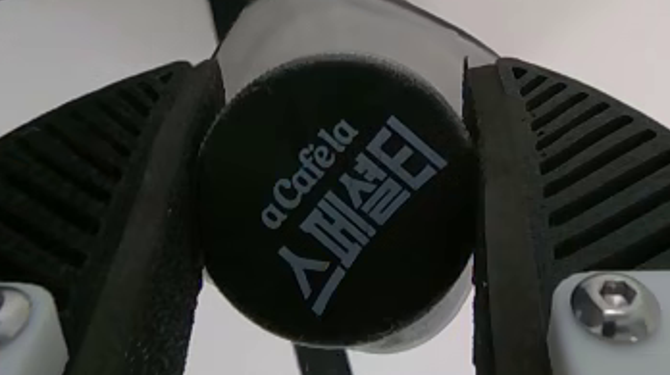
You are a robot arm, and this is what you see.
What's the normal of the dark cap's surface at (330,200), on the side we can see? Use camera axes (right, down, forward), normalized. (-0.14, 0.29, -0.95)
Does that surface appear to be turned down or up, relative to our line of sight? down
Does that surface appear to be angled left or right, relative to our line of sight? left
